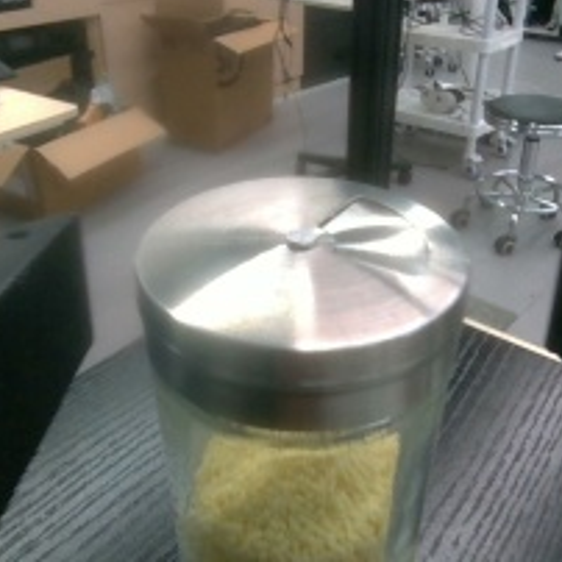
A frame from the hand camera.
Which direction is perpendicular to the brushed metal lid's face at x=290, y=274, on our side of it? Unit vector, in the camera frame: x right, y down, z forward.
(-0.02, -0.80, -0.60)
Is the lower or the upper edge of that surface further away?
The upper edge
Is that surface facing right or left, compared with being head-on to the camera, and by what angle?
Left by 1°
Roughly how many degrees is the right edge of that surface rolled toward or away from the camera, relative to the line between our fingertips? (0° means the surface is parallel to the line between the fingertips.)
Toward the camera by 2°
